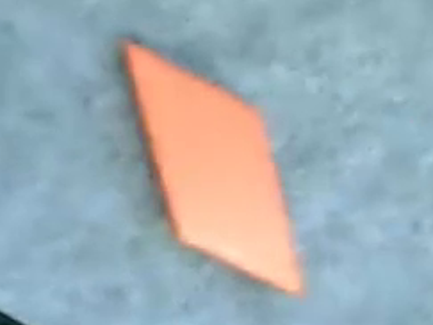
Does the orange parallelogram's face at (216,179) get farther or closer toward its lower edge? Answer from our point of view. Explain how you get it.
Normal (right, down, forward): [0.30, 0.28, -0.91]
Result: Farther
